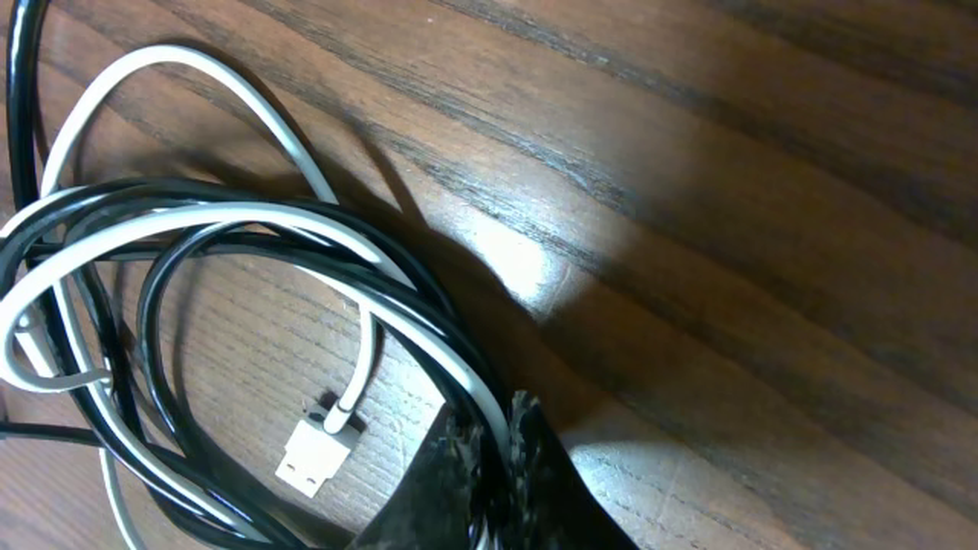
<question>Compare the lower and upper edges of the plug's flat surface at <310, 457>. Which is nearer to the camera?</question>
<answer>Upper</answer>
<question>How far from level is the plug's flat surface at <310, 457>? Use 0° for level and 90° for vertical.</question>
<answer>2 degrees</answer>
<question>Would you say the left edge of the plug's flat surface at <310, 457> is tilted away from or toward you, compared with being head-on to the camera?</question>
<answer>Away</answer>
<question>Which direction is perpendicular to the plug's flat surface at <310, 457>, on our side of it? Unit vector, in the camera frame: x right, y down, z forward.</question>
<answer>(-0.35, 0.38, -0.85)</answer>
